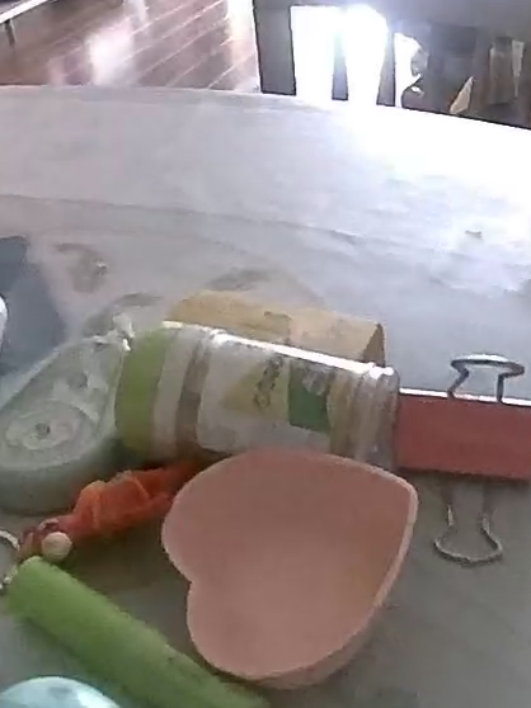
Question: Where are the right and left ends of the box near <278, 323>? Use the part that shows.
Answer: <388, 347> and <167, 302>

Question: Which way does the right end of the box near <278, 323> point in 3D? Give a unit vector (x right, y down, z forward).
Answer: (0.93, 0.19, -0.32)

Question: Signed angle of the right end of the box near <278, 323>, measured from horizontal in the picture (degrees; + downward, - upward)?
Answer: 11

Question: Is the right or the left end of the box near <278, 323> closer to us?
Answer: right

